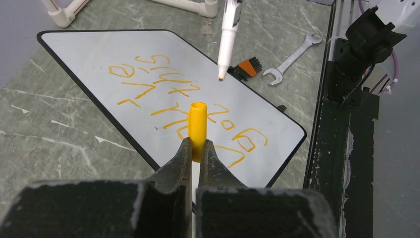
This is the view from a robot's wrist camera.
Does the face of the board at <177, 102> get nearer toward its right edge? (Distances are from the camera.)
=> No.
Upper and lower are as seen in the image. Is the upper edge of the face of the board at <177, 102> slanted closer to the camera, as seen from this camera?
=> No.
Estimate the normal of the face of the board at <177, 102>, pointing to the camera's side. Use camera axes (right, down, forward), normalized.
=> (0.35, -0.72, -0.60)
